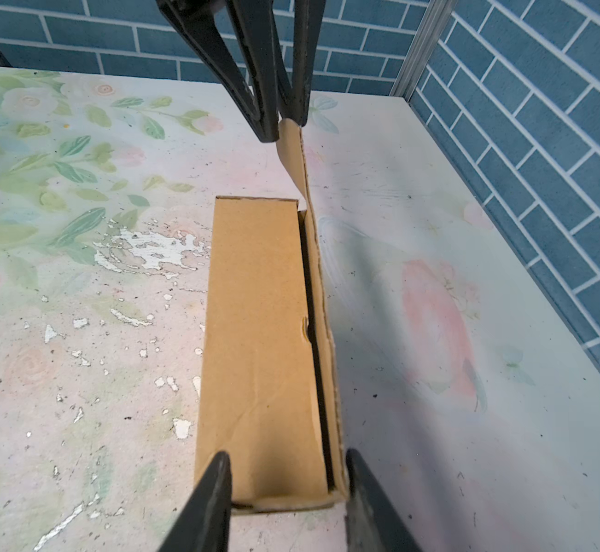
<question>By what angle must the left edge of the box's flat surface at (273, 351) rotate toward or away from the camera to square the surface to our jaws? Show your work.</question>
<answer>Normal (right, down, forward): [0.02, -0.54, -0.84]
Line between the fingertips: [1.00, 0.00, 0.07]
Result: turn it toward the camera by 2°</answer>
